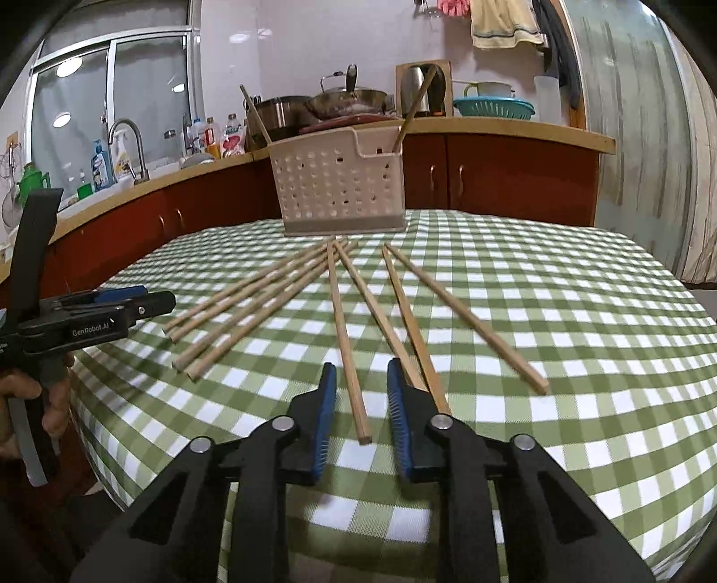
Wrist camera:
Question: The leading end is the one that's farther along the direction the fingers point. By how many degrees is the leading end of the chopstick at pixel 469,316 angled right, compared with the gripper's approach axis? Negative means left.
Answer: -16

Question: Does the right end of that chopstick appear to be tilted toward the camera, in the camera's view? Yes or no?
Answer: yes

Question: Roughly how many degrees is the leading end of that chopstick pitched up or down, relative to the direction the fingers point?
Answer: 14° up

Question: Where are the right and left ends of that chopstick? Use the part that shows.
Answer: 547,392 and 385,244

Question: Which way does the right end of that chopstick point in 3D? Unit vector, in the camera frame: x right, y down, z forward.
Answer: [0.26, 0.43, -0.87]

